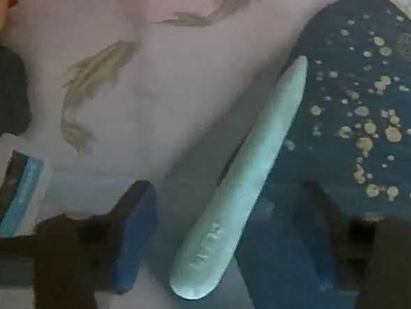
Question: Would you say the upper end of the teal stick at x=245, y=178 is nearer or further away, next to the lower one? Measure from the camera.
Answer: further away

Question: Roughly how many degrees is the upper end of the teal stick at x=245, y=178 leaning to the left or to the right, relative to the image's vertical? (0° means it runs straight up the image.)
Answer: 27 degrees to the right

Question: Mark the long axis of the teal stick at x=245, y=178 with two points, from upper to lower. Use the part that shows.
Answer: x=305, y=56 and x=182, y=299

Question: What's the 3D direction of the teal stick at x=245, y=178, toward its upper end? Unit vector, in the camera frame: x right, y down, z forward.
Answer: (0.45, -0.80, 0.40)

